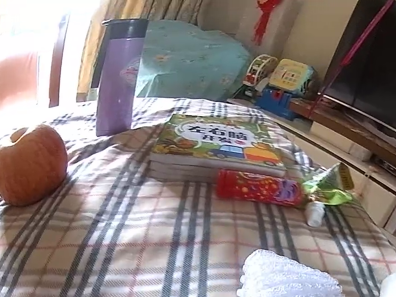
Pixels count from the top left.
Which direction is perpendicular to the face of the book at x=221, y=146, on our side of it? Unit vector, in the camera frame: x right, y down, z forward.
x=0.14, y=-0.91, z=-0.38

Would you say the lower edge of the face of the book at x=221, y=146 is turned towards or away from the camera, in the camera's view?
towards

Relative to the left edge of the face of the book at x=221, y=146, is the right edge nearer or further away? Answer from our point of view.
further away

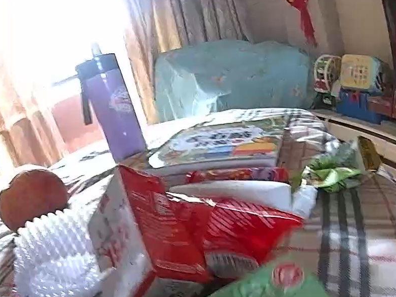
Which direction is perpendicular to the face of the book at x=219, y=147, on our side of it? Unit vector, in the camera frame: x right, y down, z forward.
x=-0.22, y=-0.94, z=-0.27

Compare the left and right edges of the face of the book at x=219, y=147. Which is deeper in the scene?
left

